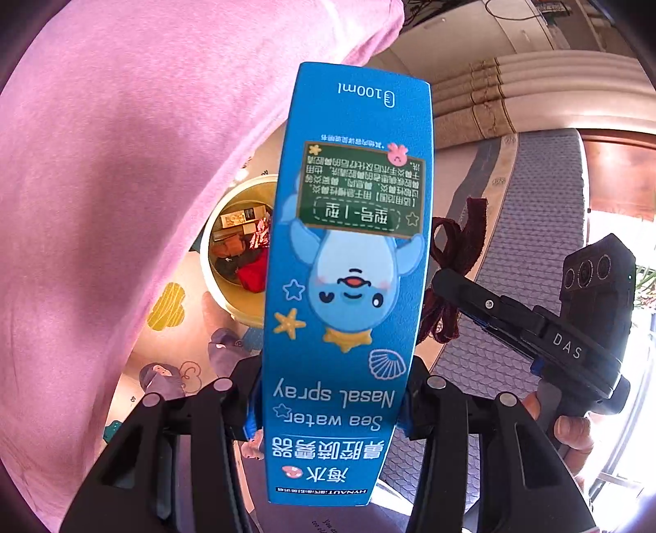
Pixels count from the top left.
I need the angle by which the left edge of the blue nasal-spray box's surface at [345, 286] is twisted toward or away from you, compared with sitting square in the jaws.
2° toward me.

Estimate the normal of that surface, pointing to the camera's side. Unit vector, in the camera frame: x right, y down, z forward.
x=0.04, y=0.07, z=-1.00

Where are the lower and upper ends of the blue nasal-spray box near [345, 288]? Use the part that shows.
[318, 510] and [362, 64]

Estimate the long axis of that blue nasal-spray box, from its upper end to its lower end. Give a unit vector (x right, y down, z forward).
x=-0.09, y=0.99, z=0.06

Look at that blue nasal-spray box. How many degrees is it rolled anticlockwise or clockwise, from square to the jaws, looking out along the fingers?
5° clockwise.

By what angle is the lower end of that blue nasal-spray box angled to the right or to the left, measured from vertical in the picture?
6° to the left.

